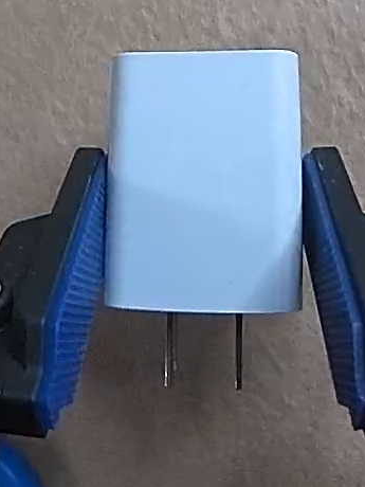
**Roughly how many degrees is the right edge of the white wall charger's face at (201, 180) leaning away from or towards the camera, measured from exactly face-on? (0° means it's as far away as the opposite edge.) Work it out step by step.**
Normal (right, down, forward): [-0.14, -0.07, -0.99]
Result: Towards by 6°.

